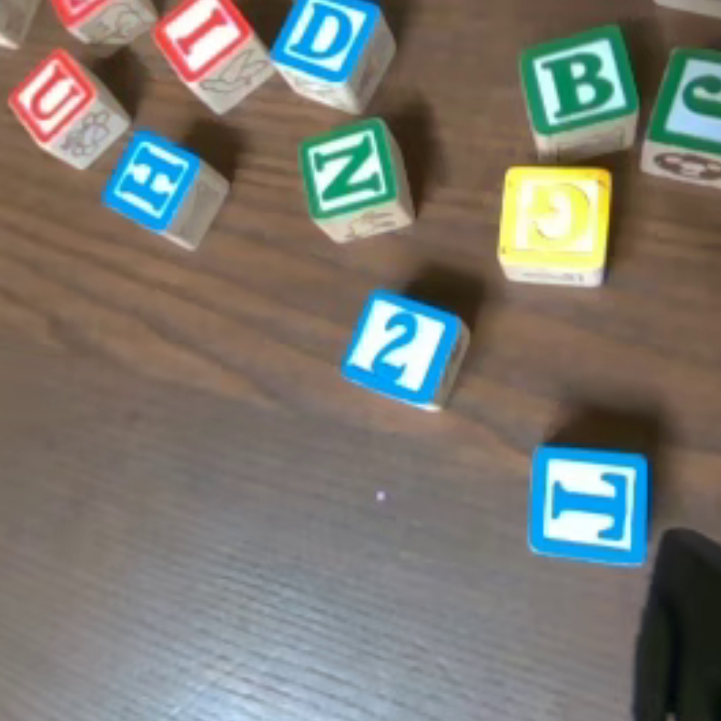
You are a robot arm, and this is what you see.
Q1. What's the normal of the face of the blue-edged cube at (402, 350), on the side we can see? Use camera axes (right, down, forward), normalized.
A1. [-0.24, -0.12, -0.96]

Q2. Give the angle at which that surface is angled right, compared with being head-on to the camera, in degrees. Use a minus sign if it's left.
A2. -11

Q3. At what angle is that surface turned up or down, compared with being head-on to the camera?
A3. up by 8 degrees

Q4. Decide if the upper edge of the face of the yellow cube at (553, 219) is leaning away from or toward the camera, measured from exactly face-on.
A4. away from the camera

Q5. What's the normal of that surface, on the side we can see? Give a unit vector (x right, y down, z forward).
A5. [-0.25, -0.08, -0.97]

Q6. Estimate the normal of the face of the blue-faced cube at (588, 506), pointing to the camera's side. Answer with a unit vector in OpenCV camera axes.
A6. [-0.24, -0.12, -0.96]

